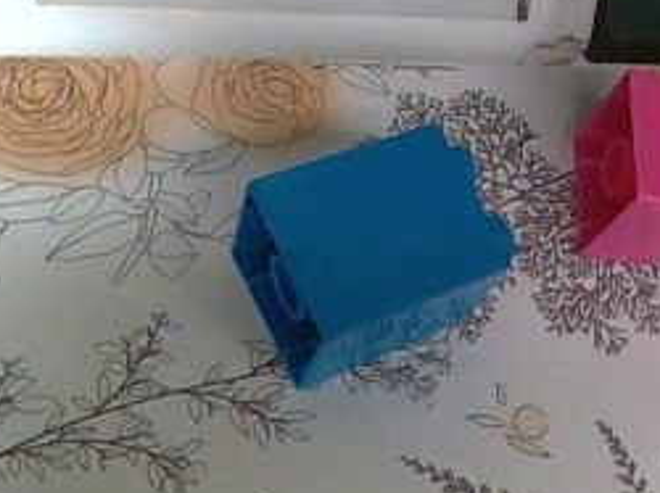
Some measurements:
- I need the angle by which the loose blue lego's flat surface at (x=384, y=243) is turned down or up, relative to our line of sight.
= Up by 24 degrees.
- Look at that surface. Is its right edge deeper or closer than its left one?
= Deeper.
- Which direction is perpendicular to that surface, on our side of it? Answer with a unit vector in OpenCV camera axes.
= x=0.17, y=-0.39, z=-0.90
